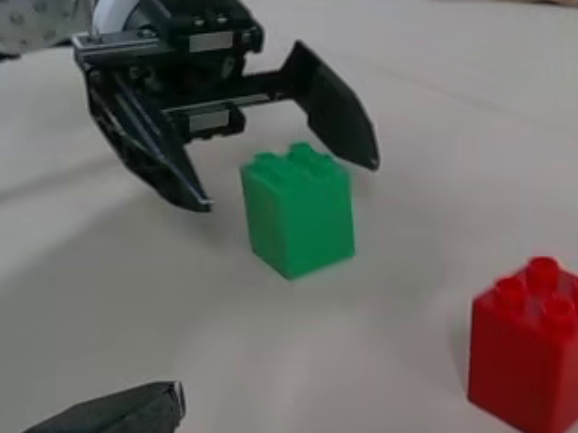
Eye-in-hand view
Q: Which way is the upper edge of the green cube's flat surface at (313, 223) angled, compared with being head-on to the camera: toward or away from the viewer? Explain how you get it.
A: Normal (right, down, forward): (0.50, 0.34, -0.79)
Result: Toward
